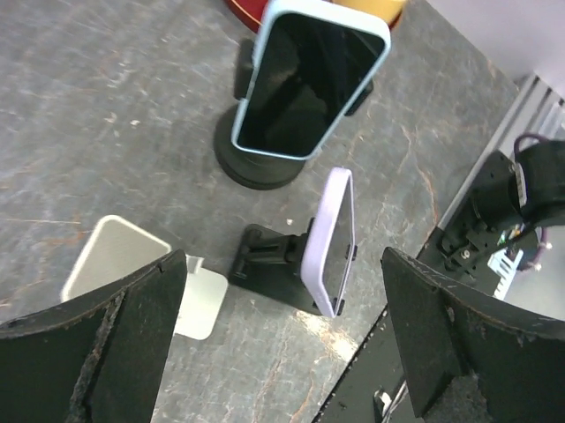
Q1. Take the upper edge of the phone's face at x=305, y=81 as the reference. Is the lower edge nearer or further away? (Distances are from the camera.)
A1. further away

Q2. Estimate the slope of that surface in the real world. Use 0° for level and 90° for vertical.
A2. 86°

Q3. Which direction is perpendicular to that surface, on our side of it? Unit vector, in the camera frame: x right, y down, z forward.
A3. (-0.03, 0.93, -0.36)

